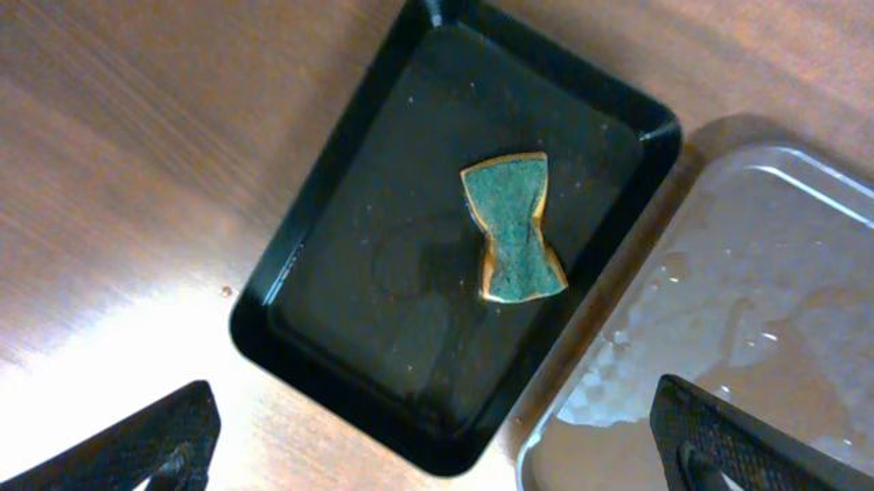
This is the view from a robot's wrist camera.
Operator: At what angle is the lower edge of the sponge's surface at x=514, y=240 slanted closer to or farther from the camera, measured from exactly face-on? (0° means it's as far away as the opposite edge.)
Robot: Farther from the camera by 6°.
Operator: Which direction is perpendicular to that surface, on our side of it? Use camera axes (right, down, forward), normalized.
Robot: x=-0.22, y=0.12, z=-0.97
